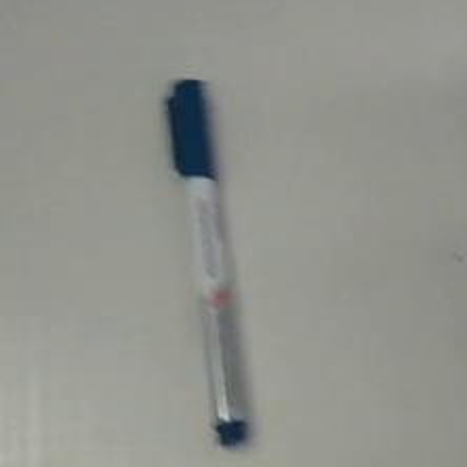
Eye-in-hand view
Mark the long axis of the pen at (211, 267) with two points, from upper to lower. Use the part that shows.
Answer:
(184, 80) and (237, 444)
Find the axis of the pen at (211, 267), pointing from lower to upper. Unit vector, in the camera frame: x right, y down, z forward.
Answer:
x=-0.11, y=-0.90, z=0.42
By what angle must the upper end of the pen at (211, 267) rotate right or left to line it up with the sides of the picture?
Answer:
turn it 8 deg right
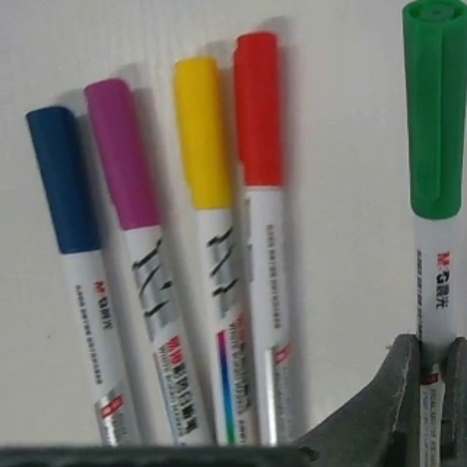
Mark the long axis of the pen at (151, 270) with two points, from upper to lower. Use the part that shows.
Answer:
(103, 79) and (198, 447)
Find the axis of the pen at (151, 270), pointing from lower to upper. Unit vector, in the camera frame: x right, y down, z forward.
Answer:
x=-0.20, y=-0.98, z=0.00
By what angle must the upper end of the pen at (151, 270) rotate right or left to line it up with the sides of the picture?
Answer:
turn it 14 deg right
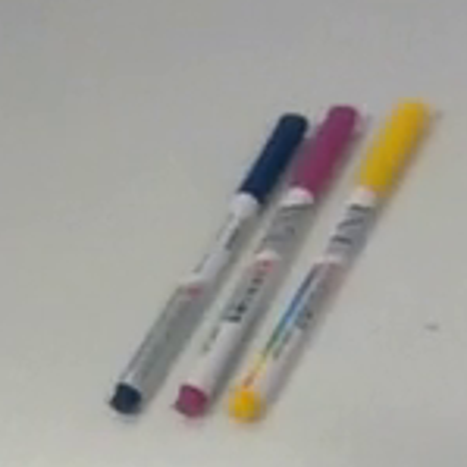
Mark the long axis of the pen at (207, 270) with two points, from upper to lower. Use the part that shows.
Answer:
(300, 116) and (120, 412)
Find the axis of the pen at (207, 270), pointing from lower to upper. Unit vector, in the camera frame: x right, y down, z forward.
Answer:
x=0.43, y=-0.73, z=0.53
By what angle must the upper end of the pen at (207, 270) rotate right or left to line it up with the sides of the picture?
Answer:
turn it 31 deg left
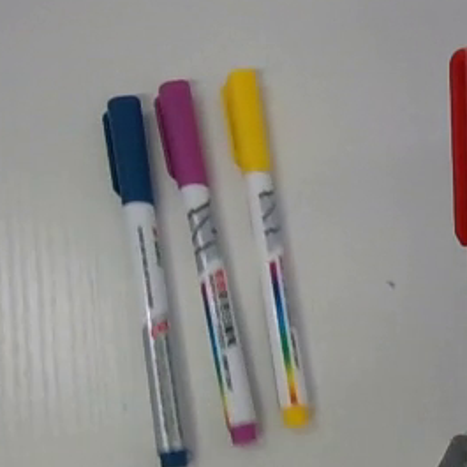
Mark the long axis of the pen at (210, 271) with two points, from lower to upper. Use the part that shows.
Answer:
(247, 444) and (170, 80)
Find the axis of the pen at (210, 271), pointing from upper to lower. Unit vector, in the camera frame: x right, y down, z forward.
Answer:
x=0.16, y=0.93, z=-0.32
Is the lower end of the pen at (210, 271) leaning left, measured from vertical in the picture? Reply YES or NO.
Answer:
NO
